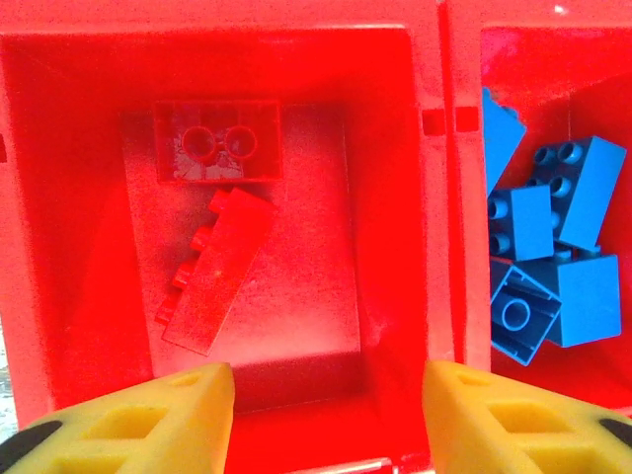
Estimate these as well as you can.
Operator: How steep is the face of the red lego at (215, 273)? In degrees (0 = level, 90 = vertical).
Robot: 3 degrees
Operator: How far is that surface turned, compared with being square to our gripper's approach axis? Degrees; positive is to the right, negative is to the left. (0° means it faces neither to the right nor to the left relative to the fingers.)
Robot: 14
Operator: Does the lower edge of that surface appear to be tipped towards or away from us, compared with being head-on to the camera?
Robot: Away
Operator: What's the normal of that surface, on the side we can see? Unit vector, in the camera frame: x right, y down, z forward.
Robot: (0.21, 0.12, -0.97)
